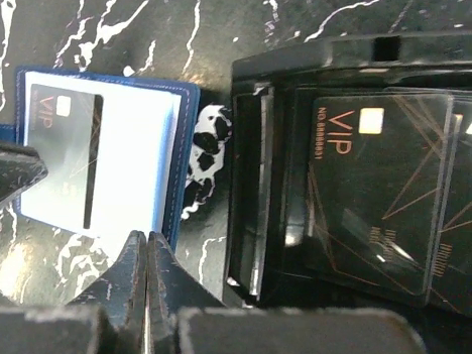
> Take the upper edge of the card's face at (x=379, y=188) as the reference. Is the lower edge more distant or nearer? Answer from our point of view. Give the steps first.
Normal (right, down, forward): x=-0.46, y=0.12, z=-0.88
Result: More distant
